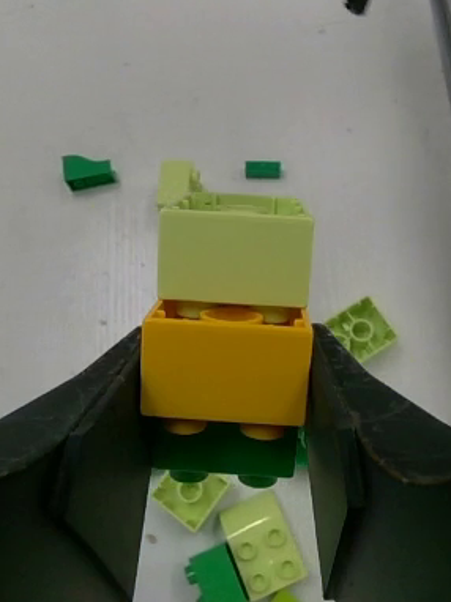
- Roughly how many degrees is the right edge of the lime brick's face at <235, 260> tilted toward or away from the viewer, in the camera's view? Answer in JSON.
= {"direction": "toward", "degrees": 2}
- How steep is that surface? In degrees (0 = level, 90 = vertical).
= 30 deg
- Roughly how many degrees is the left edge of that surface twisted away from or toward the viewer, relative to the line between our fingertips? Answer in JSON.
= {"direction": "away", "degrees": 1}
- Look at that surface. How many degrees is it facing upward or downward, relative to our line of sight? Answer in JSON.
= {"direction": "down", "degrees": 8}
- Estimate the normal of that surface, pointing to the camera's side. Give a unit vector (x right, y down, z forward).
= x=-0.06, y=0.20, z=-0.98
